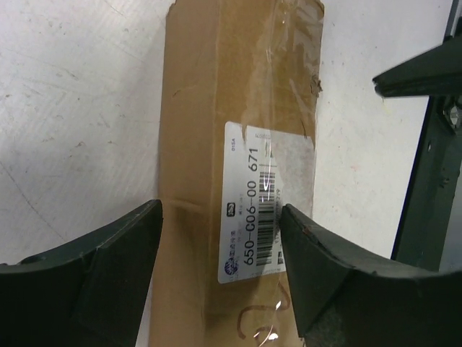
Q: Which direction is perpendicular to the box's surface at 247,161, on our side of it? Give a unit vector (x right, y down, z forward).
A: [0.56, 0.02, -0.83]
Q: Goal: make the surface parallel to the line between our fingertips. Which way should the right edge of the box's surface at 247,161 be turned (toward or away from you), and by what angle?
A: Turn it toward me by 35 degrees.
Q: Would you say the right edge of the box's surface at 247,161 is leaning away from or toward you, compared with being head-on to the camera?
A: Away from me.
